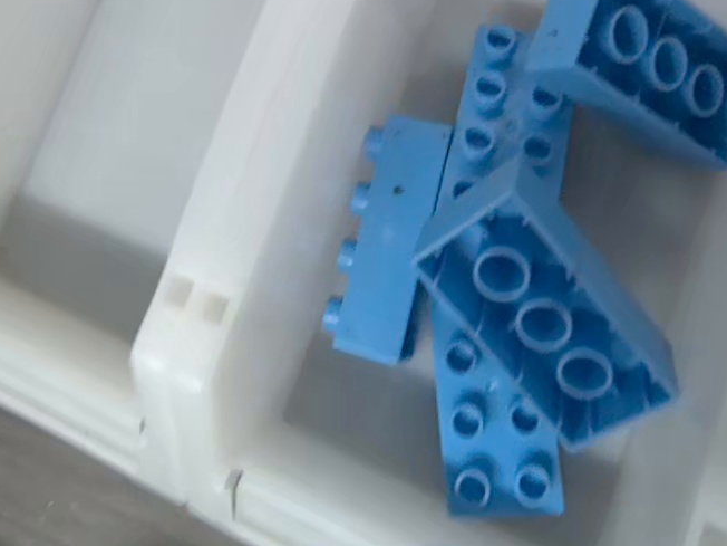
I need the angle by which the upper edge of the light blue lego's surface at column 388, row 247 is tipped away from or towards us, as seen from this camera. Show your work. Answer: Normal (right, down, forward): [-0.16, -0.07, -0.98]
Result: away by 6 deg
